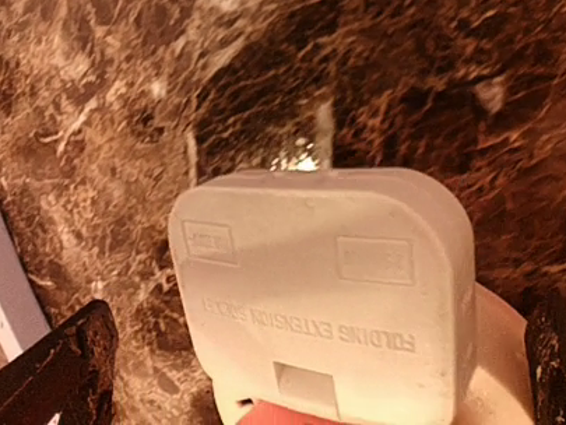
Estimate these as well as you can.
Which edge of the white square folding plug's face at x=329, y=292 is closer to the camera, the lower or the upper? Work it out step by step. Normal (right, down, forward): [-0.52, 0.31, -0.79]
Result: the upper edge
